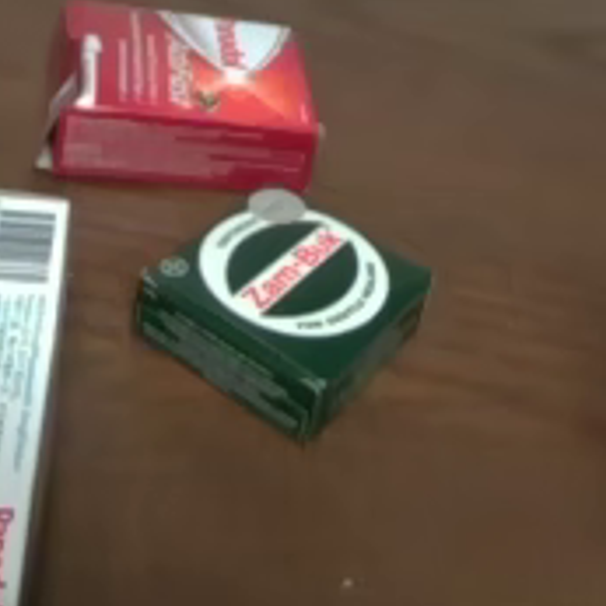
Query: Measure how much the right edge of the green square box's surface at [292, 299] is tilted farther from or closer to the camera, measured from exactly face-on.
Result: 13 degrees farther.
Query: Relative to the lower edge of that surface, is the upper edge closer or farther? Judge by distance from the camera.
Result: Farther.
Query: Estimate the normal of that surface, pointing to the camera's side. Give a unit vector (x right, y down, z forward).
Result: x=0.17, y=-0.68, z=-0.72
